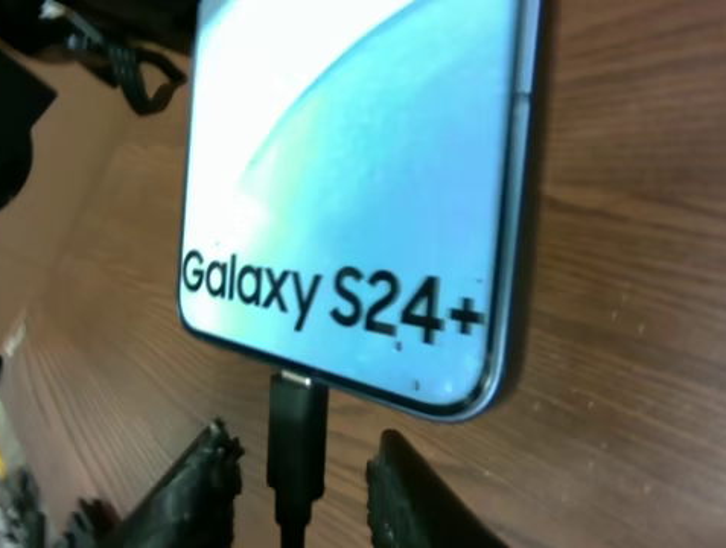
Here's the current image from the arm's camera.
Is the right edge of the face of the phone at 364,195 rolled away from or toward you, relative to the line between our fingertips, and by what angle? 43° toward
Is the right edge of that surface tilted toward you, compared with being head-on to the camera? yep
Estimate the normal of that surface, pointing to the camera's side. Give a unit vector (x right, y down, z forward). [-0.61, -0.05, -0.79]
